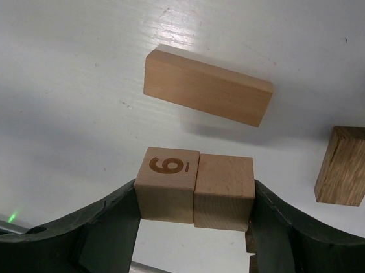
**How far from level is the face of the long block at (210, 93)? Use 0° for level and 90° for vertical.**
1 degree

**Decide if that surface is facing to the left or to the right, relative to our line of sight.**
to the left

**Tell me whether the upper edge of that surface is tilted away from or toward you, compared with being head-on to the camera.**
toward me

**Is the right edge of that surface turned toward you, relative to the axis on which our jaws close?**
yes

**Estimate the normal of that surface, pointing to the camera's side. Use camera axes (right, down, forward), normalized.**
x=-0.25, y=0.55, z=-0.80

